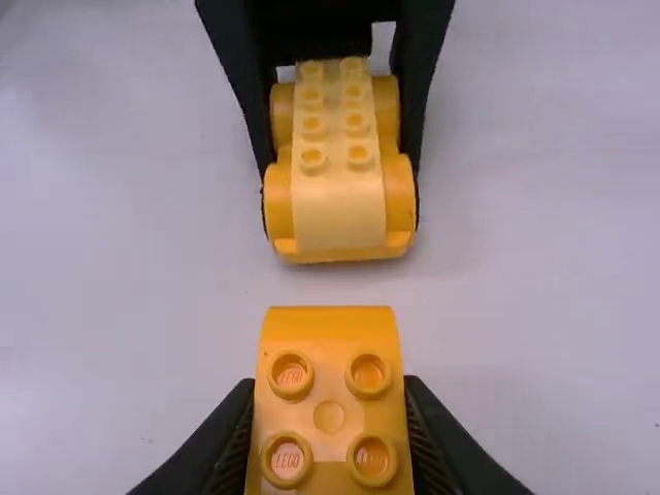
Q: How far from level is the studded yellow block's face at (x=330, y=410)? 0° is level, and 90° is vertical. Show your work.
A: Normal (right, down, forward): x=-0.01, y=-0.53, z=-0.84
Up: x=-0.10, y=-0.57, z=-0.82
Result: 6 deg.
